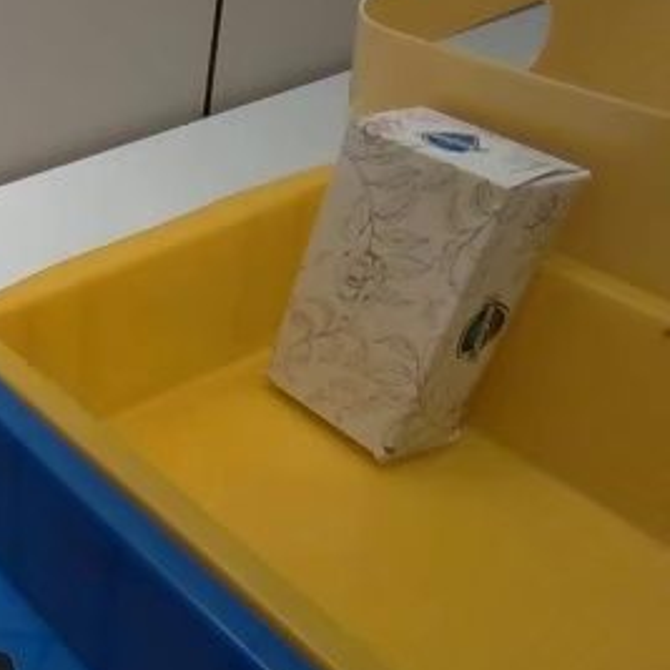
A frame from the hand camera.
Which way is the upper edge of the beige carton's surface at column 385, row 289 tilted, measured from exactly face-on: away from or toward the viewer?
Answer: Toward the viewer.
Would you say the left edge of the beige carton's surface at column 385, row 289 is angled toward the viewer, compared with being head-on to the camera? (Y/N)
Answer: N
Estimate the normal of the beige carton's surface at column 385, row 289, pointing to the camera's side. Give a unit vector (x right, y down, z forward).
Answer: [-0.65, 0.19, -0.73]
